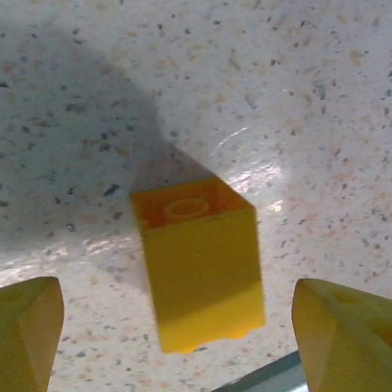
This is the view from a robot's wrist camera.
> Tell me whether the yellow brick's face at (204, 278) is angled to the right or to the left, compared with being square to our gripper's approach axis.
Right.
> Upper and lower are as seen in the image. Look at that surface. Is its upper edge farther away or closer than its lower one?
Closer.
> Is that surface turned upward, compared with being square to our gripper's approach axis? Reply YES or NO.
YES
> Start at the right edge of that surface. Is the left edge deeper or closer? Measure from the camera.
Closer.
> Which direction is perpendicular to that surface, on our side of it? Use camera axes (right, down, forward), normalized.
(0.28, 0.33, -0.90)
